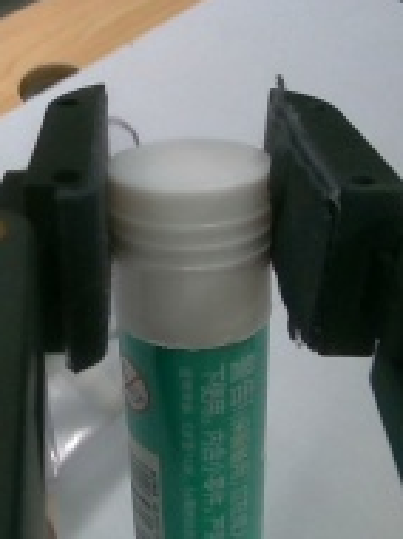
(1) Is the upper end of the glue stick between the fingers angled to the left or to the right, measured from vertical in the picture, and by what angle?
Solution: Left by 2°.
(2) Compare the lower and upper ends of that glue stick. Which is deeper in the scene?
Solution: Lower.
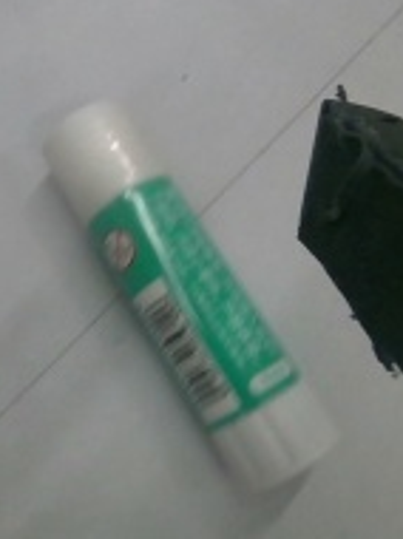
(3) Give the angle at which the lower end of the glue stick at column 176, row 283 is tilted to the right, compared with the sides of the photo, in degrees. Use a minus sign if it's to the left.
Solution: 32
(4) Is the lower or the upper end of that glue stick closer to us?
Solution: Lower.
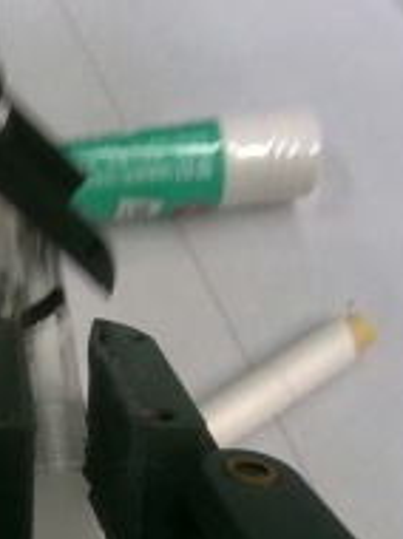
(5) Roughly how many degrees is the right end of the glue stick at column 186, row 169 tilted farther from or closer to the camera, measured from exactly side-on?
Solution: Farther by 12°.
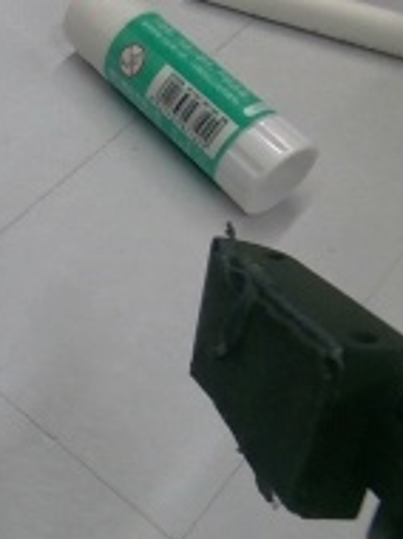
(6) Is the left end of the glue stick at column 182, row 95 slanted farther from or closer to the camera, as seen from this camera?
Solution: Farther.
